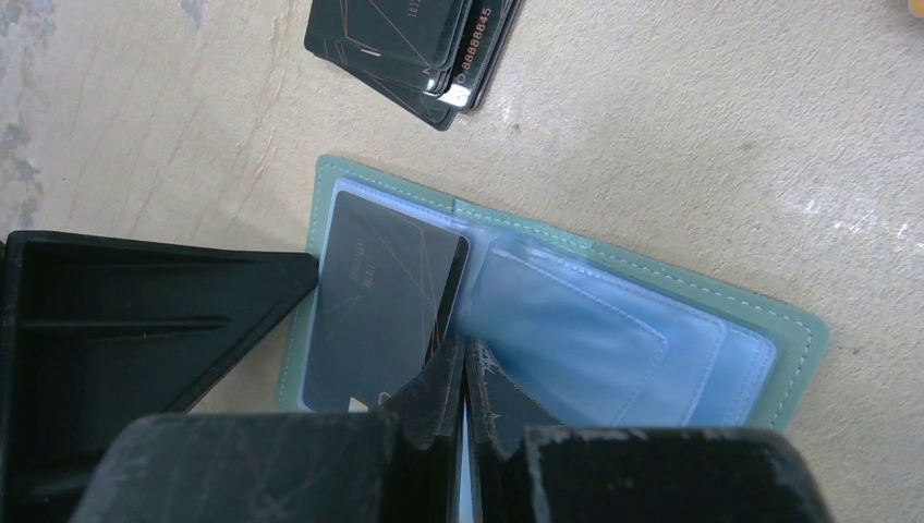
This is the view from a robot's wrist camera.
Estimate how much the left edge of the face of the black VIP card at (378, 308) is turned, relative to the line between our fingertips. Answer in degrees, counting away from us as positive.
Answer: 26
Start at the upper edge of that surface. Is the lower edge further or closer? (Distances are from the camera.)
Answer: further
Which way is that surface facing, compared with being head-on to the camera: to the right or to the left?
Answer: left
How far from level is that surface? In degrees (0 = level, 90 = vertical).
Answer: 3°
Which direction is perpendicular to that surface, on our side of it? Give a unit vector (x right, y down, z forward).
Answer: x=-0.46, y=0.07, z=-0.89
